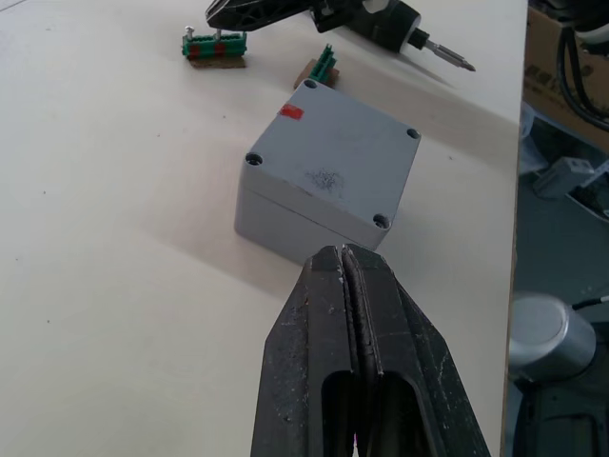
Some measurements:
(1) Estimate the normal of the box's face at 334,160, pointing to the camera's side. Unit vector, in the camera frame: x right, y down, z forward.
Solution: x=0.23, y=-0.55, z=-0.80
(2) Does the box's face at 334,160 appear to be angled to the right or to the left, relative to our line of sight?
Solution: to the right
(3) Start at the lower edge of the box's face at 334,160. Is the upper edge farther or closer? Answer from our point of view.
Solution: farther
